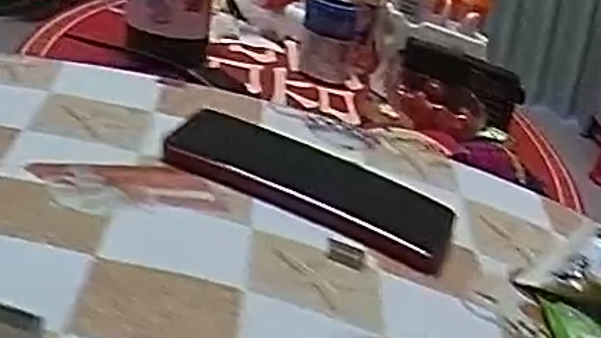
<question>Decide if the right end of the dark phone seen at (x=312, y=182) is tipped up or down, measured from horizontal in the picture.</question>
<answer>down</answer>
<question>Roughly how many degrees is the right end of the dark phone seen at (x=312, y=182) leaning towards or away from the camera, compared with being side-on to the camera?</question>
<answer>10° towards</answer>
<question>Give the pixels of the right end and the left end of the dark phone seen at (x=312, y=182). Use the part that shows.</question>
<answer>(x=449, y=247) and (x=169, y=127)</answer>
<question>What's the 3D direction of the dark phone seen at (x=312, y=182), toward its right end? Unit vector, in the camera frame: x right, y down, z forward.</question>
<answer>[0.92, 0.33, -0.18]</answer>
